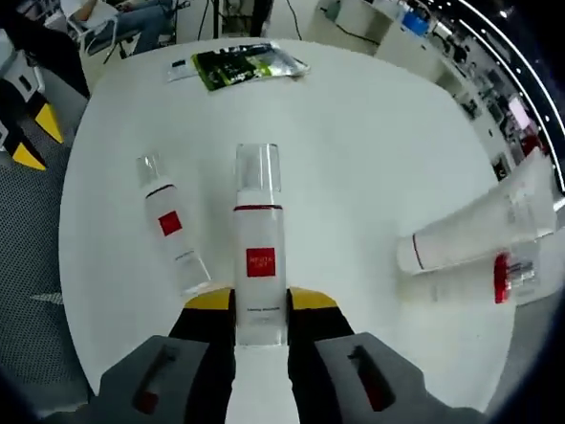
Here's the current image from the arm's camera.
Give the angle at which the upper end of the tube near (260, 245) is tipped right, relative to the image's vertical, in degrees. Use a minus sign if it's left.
-1
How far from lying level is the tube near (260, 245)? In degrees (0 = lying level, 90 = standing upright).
6°
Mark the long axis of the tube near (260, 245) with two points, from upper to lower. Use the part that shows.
(259, 144) and (262, 345)
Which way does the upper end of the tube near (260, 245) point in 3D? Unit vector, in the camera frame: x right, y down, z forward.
[-0.04, -0.98, 0.20]
